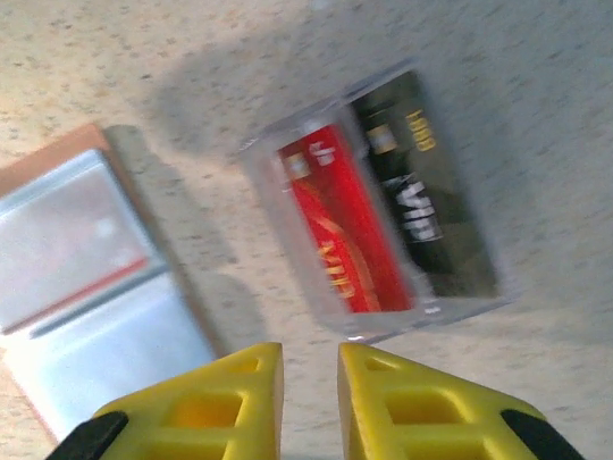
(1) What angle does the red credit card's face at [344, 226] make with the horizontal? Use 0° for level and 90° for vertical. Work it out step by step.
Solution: Normal (right, down, forward): [-0.66, 0.40, -0.63]
Up: [0.01, 0.16, -0.99]
Result: 47 degrees
